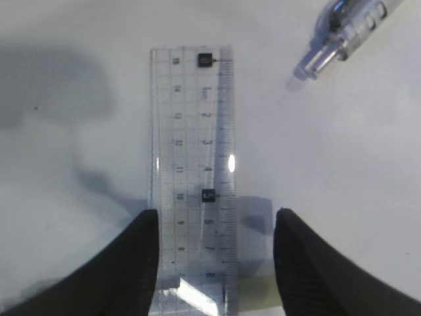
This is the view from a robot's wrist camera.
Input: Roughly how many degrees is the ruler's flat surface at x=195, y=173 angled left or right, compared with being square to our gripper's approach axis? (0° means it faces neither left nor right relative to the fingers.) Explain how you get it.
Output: Normal (right, down, forward): (0.01, 0.18, -0.98)
Fingers: (0.01, -0.39, 0.92)
Result: Right by 1°.
